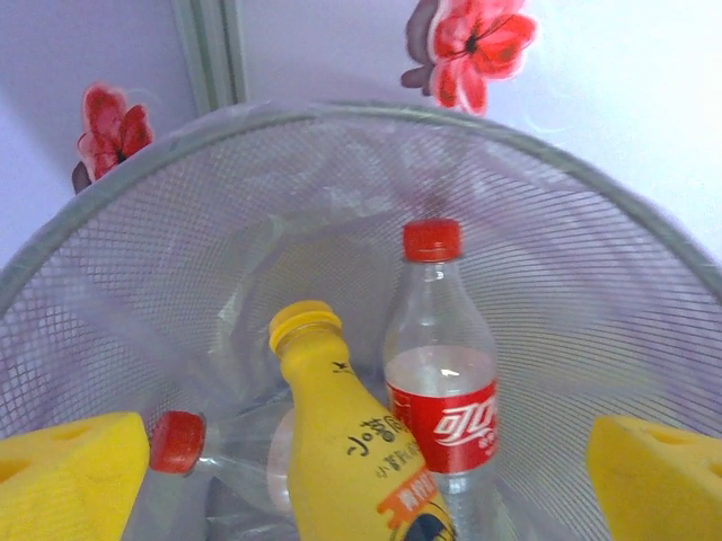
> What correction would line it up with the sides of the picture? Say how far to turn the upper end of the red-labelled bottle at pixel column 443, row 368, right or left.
Turn it 8° right.
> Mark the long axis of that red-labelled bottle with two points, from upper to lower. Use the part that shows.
column 420, row 220 and column 468, row 540
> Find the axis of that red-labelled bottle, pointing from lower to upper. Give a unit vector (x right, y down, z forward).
(-0.15, -0.99, 0.00)
